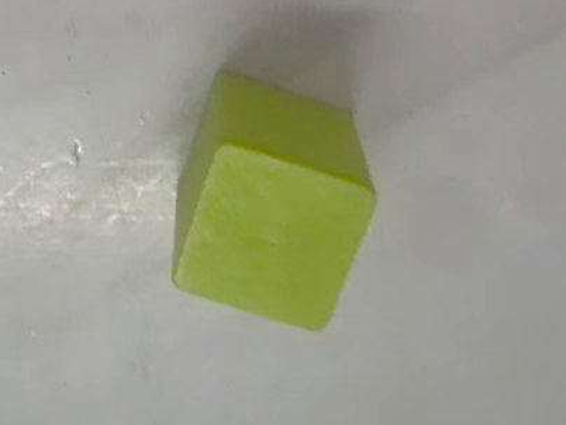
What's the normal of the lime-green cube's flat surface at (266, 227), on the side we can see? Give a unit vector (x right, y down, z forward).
x=0.05, y=0.49, z=-0.87
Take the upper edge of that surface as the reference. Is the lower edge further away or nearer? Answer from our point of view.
Further away
